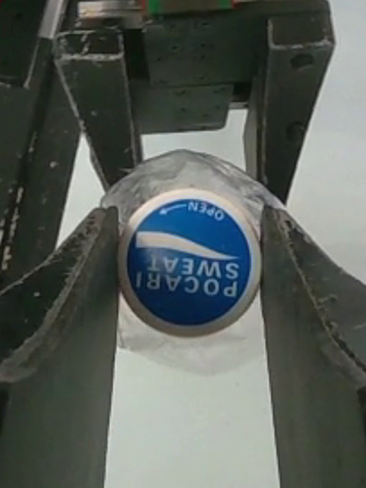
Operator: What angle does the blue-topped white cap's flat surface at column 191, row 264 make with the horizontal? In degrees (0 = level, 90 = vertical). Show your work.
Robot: Normal (right, down, forward): [0.02, 0.09, -1.00]
Up: [0.17, -0.32, -0.93]
Result: 25 degrees
